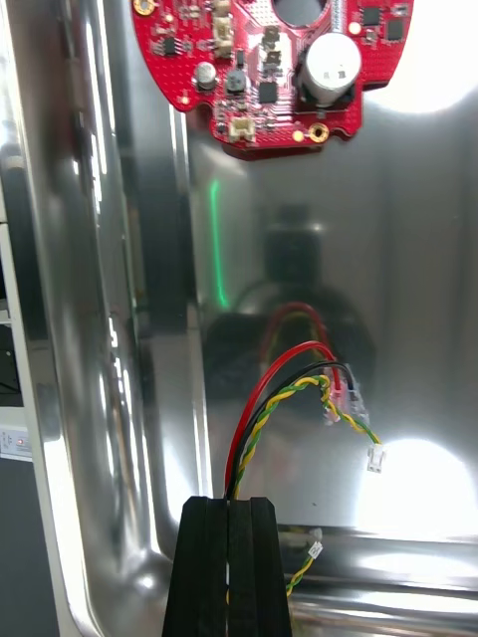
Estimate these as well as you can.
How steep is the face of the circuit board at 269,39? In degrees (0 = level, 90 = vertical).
10°
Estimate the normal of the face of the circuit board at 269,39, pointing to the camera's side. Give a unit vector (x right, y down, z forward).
x=0.05, y=0.15, z=-0.99
